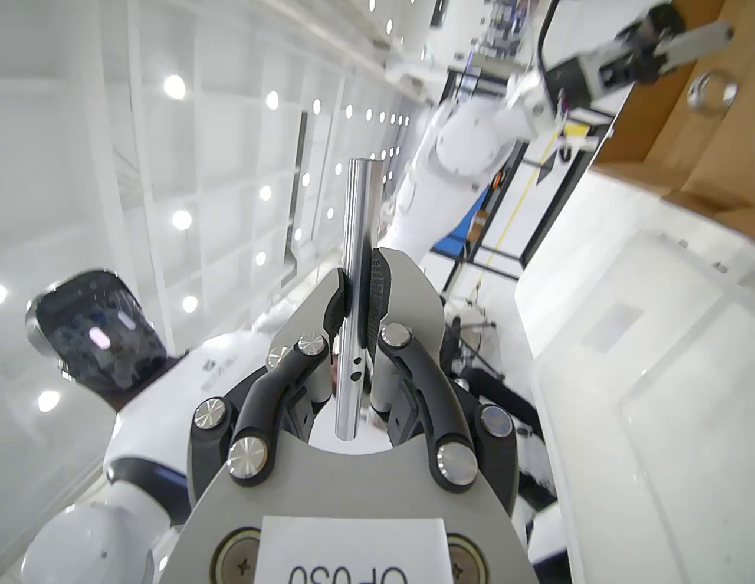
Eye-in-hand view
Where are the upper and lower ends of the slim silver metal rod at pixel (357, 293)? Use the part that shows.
(367, 159) and (345, 440)

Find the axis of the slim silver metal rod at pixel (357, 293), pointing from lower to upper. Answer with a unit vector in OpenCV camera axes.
[0.09, -0.93, -0.37]

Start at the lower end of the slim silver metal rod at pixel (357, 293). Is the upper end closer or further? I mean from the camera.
Closer.

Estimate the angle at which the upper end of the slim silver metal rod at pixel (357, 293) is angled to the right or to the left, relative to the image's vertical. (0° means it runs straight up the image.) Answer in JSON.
{"direction": "right", "degrees": 4}

